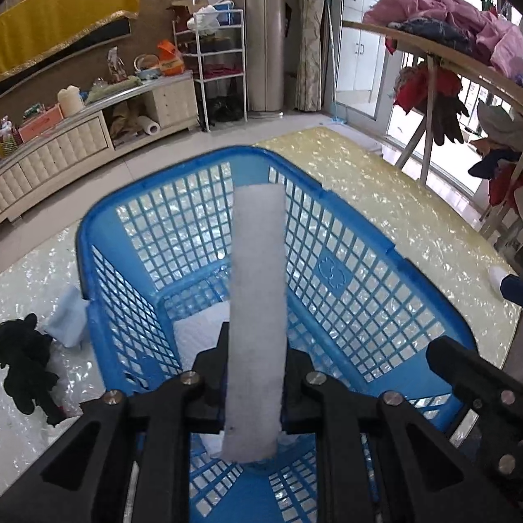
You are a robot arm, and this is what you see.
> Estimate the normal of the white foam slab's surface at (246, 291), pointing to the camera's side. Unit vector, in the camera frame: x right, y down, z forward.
x=0.00, y=-0.22, z=-0.97
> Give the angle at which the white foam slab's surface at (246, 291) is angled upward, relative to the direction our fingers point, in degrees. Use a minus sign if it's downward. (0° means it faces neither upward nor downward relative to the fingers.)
28
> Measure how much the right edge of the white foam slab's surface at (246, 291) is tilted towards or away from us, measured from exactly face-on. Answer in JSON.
{"direction": "towards", "degrees": 4}
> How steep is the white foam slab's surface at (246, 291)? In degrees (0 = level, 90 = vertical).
24 degrees
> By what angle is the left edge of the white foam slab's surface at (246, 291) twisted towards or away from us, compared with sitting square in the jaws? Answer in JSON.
{"direction": "away", "degrees": 3}
